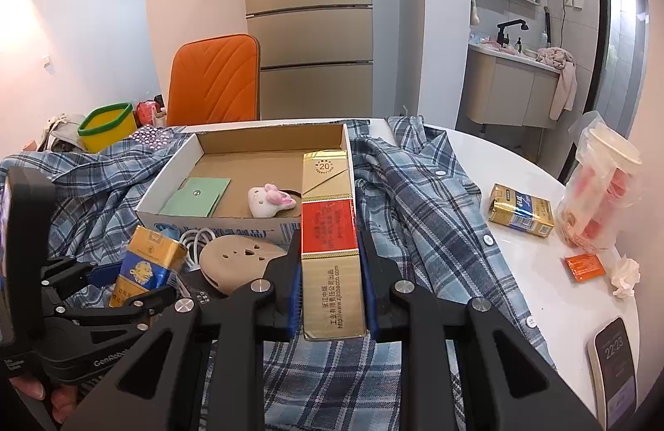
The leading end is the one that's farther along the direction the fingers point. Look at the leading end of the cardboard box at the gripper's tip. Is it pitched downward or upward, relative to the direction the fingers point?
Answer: Up.
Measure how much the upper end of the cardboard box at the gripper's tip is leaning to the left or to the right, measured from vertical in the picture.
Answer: 4° left.
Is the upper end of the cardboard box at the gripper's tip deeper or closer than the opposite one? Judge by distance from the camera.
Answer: Deeper.
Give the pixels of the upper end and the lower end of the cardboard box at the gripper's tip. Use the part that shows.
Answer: (324, 150) and (336, 339)
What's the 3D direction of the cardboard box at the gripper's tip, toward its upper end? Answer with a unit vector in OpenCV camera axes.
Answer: (-0.06, -0.88, 0.47)
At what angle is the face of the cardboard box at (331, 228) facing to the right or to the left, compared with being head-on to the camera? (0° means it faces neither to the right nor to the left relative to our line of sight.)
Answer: 4° left.
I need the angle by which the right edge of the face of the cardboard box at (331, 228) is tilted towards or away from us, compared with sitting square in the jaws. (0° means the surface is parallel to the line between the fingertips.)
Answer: 4° towards.
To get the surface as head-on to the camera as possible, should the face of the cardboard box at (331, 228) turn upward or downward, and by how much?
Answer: Turn it 26° down.
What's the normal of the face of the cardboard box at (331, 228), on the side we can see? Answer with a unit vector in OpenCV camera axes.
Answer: (-0.07, -0.48, -0.88)
